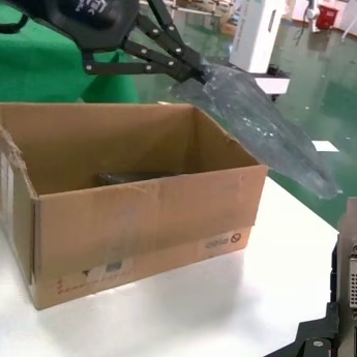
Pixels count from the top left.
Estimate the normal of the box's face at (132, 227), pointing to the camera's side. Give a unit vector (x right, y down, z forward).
x=0.45, y=0.49, z=-0.75
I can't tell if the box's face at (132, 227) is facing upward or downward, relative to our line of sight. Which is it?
Downward
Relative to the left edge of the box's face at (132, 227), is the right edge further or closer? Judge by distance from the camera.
Further
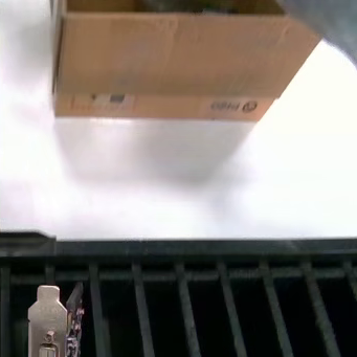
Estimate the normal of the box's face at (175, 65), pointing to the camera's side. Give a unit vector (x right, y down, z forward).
x=0.17, y=0.82, z=-0.54
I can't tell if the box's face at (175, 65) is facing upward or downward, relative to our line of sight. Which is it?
Downward
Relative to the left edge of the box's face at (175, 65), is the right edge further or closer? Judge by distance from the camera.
Further
